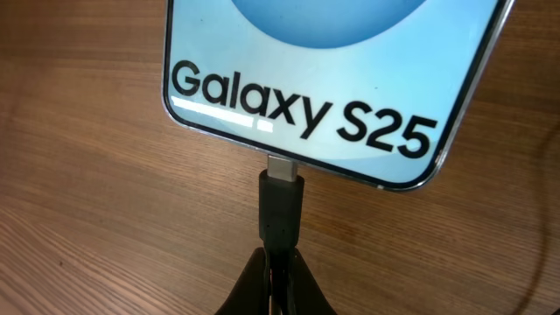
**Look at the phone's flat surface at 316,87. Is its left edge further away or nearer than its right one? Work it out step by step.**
Normal (right, down, forward): (-0.30, 0.22, -0.93)
Result: further away

